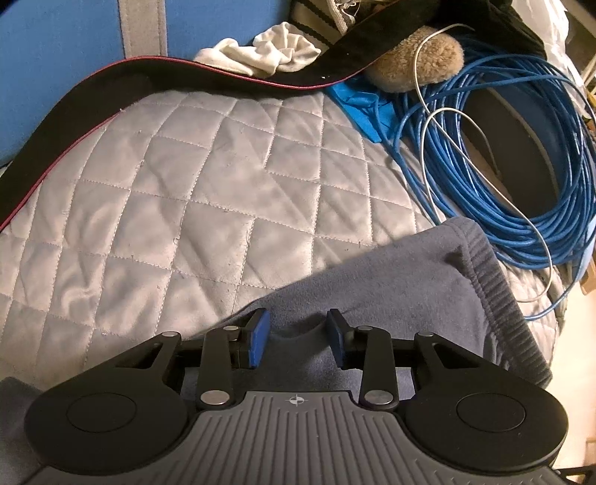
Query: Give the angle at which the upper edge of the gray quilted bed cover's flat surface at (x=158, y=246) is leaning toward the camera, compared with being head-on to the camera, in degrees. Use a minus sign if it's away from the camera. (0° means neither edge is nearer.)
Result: -19
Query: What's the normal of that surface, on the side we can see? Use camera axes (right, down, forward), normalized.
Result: x=0.27, y=-0.33, z=-0.91
